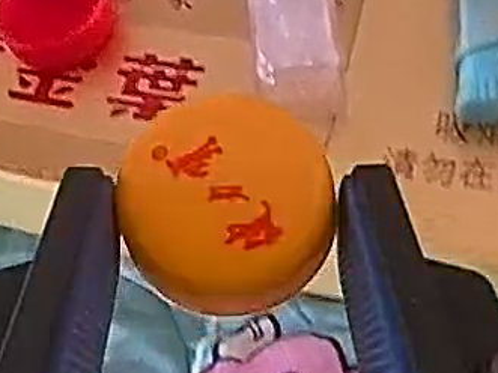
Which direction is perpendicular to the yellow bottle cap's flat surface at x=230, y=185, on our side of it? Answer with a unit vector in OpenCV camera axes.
[-0.04, -0.33, -0.94]
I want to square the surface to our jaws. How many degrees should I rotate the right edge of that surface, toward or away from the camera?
Turn it away from the camera by 3 degrees.
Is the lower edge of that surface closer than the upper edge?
Yes.
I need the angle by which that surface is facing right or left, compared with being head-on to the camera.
Left by 3 degrees.
